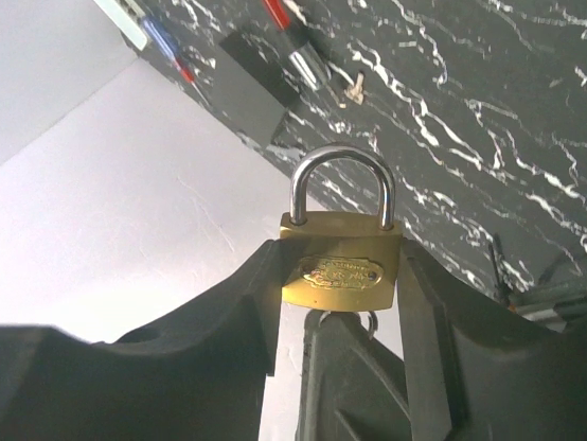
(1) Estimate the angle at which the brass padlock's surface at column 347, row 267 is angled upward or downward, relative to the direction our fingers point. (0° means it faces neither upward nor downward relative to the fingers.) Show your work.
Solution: Normal (right, down, forward): x=-0.12, y=0.45, z=-0.88
Fingers: x=0.06, y=-0.81, z=0.59
Result: upward by 27°
